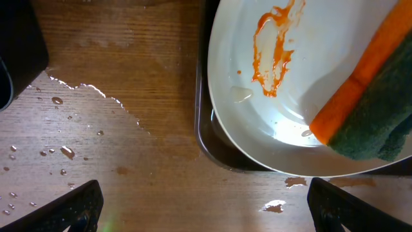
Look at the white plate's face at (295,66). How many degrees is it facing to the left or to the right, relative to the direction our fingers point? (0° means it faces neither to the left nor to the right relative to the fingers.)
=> 2 degrees right.
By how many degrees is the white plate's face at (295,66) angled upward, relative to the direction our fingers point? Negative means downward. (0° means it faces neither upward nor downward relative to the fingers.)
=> -5
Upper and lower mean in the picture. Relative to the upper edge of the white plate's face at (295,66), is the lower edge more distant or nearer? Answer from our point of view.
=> More distant.
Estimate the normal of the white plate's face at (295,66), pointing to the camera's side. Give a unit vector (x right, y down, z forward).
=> (0.02, 0.51, -0.86)
